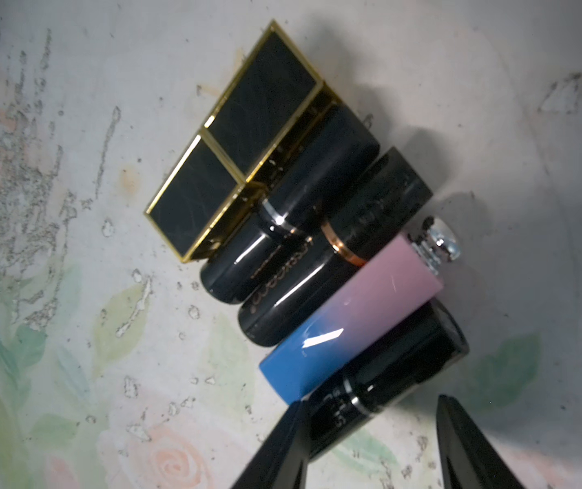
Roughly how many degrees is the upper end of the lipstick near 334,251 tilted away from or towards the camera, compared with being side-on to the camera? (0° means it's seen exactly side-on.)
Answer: Towards by 23°.
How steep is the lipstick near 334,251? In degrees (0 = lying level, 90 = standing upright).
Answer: 2°.
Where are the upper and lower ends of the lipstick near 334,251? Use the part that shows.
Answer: 413,169 and 249,339
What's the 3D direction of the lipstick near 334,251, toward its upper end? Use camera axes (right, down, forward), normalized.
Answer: [0.62, -0.67, -0.41]
